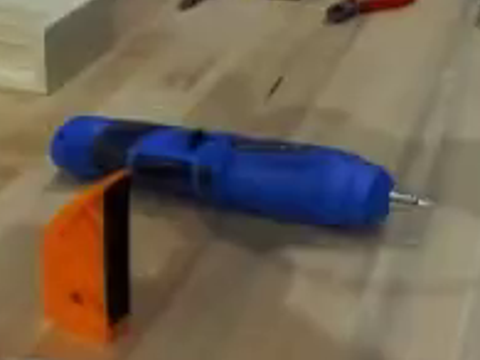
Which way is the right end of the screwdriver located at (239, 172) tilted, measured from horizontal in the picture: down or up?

Down.

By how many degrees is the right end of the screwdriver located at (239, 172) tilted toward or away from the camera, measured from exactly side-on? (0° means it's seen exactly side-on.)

Toward the camera by 15°.

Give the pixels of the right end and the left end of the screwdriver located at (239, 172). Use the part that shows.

(427, 211) and (52, 134)

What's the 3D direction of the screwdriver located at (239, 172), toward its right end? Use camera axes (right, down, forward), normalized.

x=0.95, y=0.20, z=-0.24

